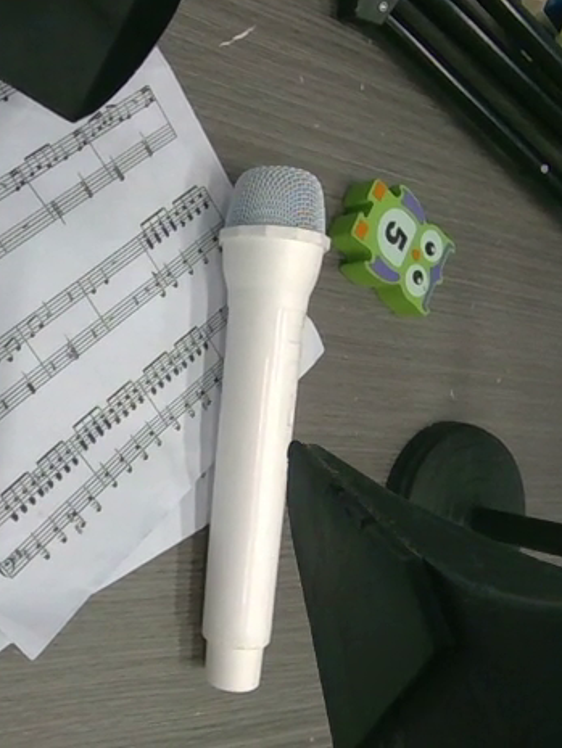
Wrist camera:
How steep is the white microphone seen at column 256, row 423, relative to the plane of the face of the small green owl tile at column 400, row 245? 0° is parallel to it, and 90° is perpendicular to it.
4°

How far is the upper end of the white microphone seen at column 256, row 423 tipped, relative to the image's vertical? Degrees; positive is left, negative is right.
-5

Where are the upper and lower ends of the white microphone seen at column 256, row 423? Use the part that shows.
column 279, row 167 and column 230, row 691

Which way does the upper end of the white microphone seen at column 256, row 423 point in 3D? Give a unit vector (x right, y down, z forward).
[0.09, -0.99, -0.04]

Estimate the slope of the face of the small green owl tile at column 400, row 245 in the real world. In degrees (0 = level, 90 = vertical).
1°

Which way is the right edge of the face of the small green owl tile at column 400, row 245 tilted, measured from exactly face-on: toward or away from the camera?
Away

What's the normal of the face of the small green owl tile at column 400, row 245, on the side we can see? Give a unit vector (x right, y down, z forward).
[0.63, 0.02, -0.77]

